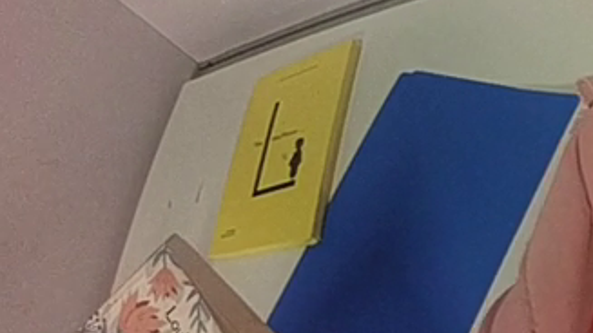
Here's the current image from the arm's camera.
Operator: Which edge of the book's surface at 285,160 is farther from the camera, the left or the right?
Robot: The left edge
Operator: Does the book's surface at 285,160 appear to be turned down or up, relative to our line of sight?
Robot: Up
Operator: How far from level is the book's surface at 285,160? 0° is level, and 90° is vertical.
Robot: 1°
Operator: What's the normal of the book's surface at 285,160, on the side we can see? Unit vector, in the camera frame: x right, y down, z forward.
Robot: [-0.69, -0.45, -0.57]
